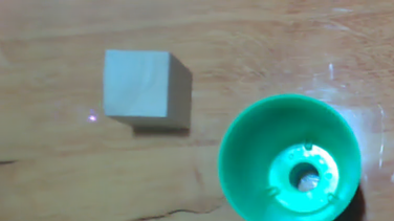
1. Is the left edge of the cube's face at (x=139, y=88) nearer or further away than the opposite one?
further away
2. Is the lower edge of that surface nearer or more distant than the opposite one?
nearer
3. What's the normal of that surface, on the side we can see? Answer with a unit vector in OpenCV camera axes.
[-0.30, -0.20, -0.93]
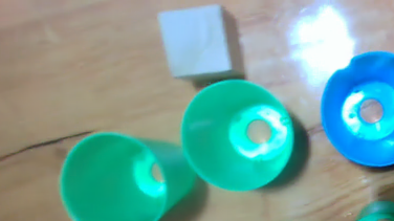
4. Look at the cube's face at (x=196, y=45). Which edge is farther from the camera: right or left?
the left edge
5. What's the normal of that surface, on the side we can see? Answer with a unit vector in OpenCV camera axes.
[-0.31, 0.02, -0.95]
